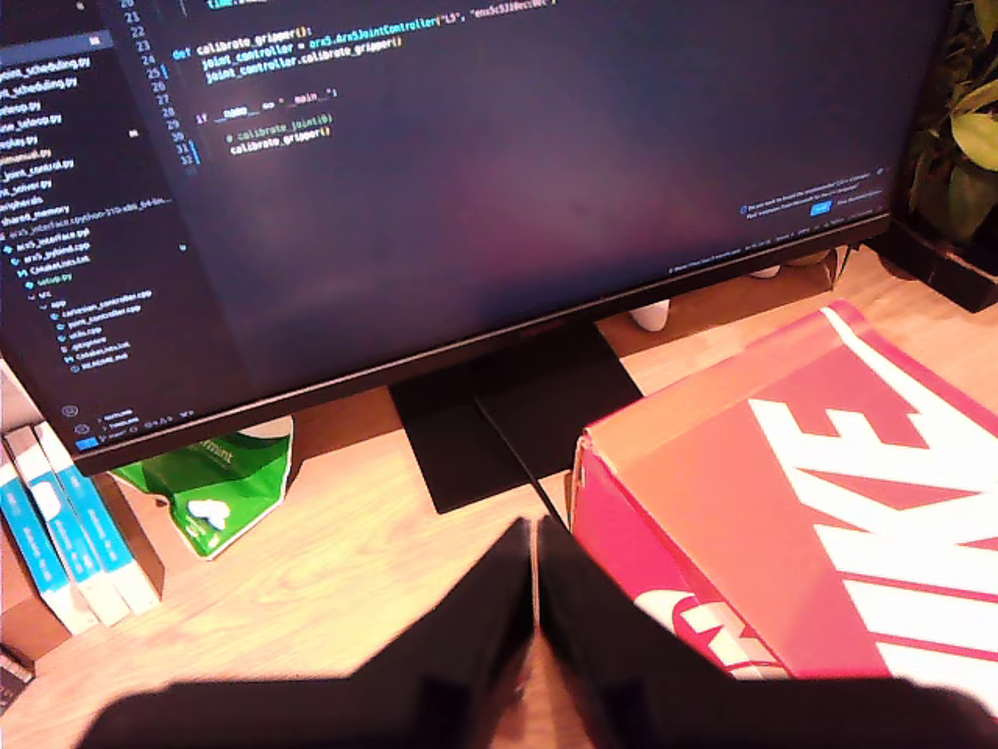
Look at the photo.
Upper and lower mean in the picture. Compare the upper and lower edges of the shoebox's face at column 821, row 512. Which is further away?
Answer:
upper
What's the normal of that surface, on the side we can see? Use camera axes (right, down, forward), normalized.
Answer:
x=-0.02, y=-0.68, z=-0.74
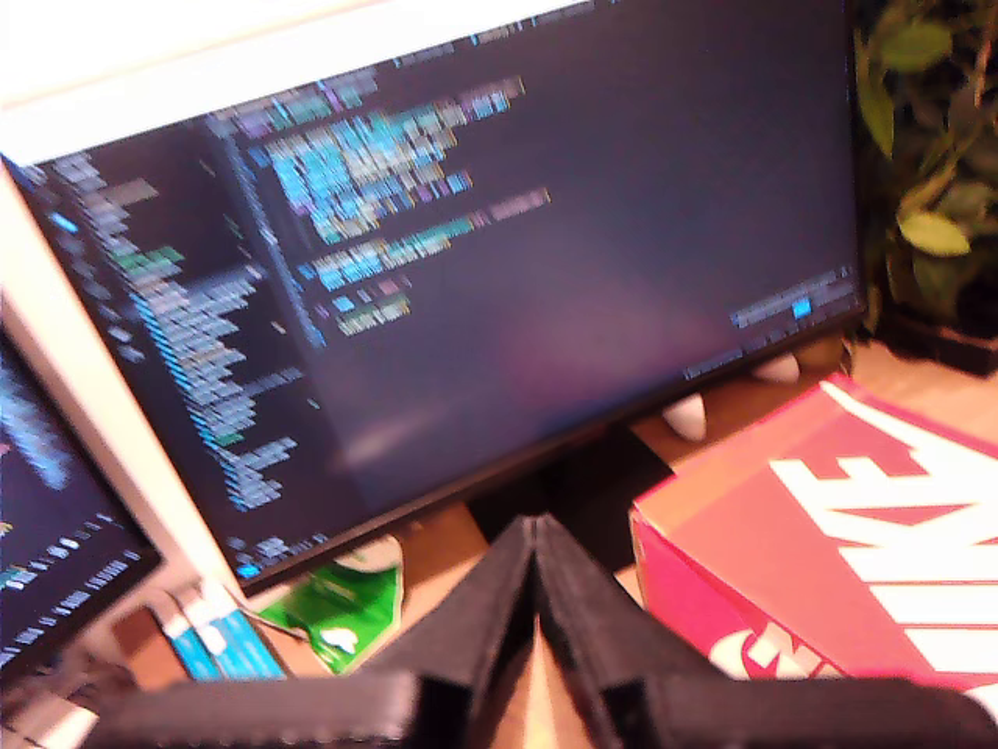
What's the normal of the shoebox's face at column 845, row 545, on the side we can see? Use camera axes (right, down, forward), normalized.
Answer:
x=-0.21, y=-0.84, z=-0.50
